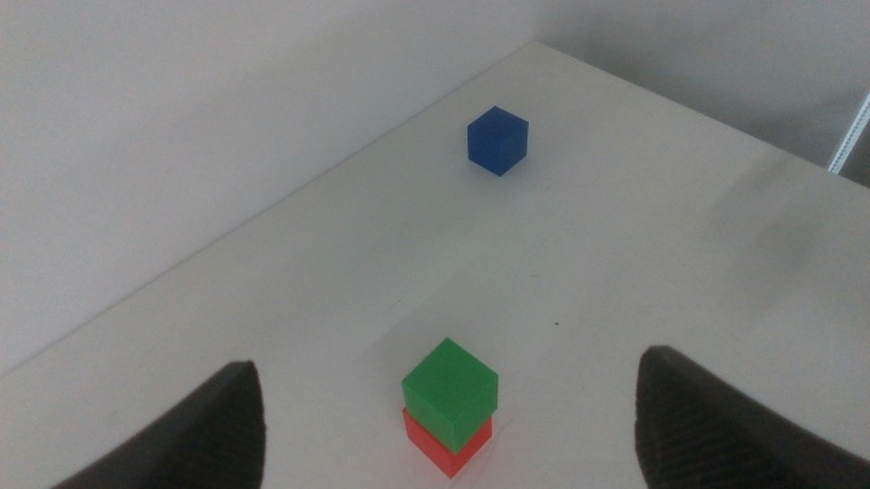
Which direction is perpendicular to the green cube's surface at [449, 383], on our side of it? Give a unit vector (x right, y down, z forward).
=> (-0.05, -0.56, -0.83)
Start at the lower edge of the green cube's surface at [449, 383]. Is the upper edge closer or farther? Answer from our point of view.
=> farther
